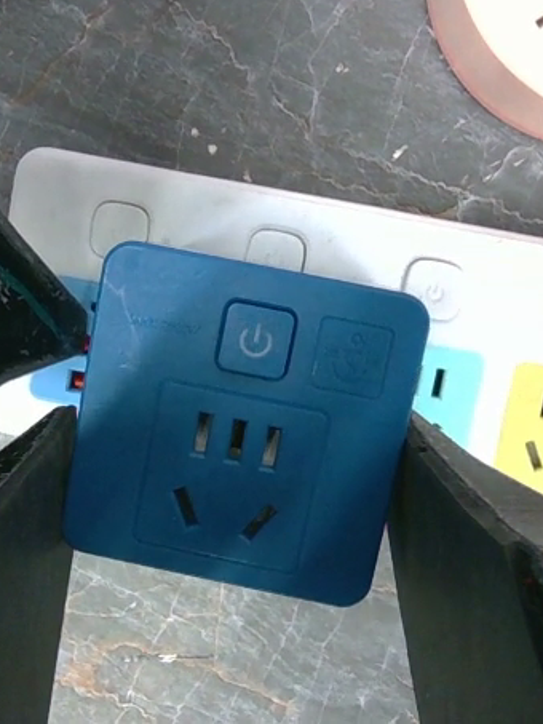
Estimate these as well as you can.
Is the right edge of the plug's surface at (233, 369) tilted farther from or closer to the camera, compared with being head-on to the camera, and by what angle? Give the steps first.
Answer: Normal (right, down, forward): x=0.00, y=0.10, z=-0.99
Result: closer by 3 degrees
